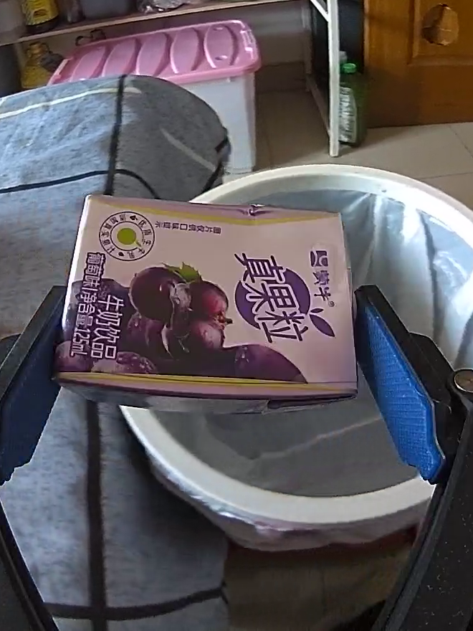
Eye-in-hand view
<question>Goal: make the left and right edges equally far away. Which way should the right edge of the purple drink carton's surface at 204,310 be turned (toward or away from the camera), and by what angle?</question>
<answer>Turn it 2° toward the camera</answer>
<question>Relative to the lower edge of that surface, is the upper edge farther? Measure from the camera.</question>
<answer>Yes</answer>
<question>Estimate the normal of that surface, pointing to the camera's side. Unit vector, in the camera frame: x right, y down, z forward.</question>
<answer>(0.10, -0.29, -0.95)</answer>
